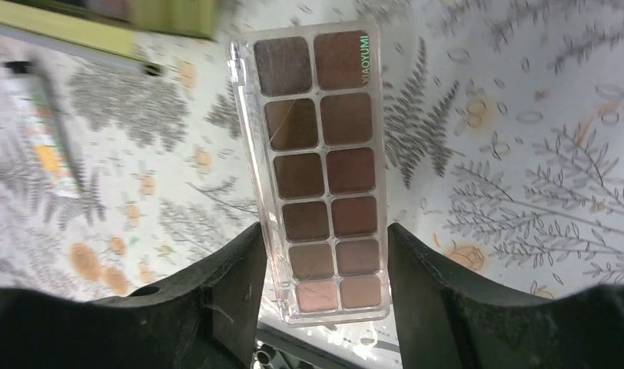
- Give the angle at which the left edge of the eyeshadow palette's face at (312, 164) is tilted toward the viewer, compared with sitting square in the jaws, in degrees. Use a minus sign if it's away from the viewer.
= 2
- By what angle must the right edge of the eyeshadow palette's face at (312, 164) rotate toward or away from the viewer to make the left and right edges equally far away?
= Turn it 1 degree away from the viewer.
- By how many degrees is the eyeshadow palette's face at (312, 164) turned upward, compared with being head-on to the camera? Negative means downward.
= -18
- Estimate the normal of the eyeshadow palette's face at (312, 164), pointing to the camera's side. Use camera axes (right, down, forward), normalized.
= [-0.02, 0.37, -0.93]
